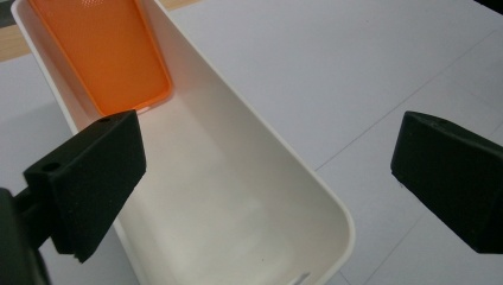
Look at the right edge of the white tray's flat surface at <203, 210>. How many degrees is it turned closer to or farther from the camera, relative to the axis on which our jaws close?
farther from the camera by 5 degrees
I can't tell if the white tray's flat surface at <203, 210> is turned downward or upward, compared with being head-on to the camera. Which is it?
upward
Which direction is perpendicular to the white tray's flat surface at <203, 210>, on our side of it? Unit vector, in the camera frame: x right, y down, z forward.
(0.09, -0.52, -0.85)
